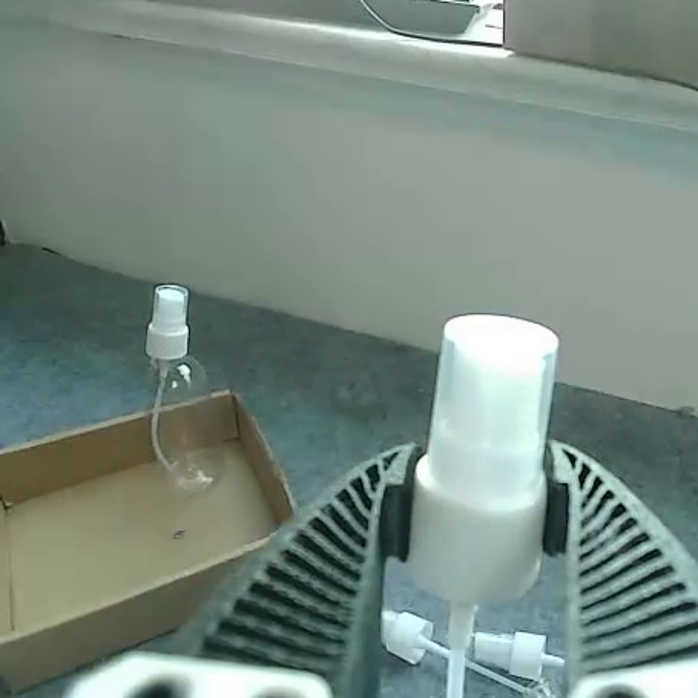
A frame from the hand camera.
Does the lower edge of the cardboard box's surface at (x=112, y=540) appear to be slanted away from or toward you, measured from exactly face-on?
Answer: toward me
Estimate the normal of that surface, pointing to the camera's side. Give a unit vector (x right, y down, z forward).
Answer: [-0.05, -0.81, -0.58]
